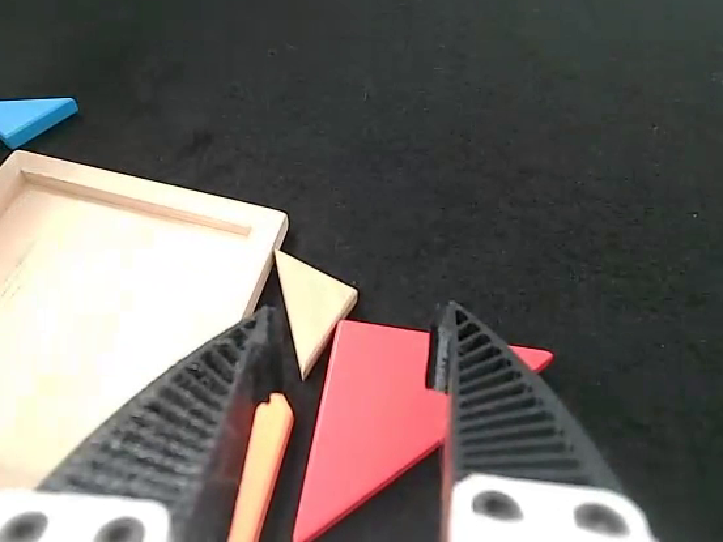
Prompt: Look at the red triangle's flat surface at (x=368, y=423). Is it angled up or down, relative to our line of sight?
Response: up

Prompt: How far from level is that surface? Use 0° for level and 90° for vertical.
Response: 2 deg

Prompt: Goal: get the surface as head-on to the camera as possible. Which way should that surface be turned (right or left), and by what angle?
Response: turn it left by 1 deg

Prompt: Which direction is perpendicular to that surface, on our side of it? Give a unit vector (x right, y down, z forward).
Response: [0.00, -0.50, -0.87]

